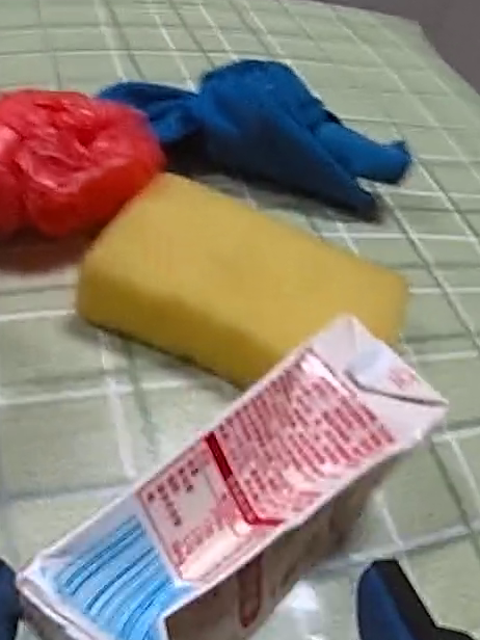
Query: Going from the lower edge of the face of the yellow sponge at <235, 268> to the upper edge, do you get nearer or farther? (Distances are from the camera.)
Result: Farther
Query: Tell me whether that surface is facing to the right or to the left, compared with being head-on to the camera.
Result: To the right
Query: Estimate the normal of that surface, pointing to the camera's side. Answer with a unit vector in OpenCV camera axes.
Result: x=0.24, y=-0.63, z=-0.74
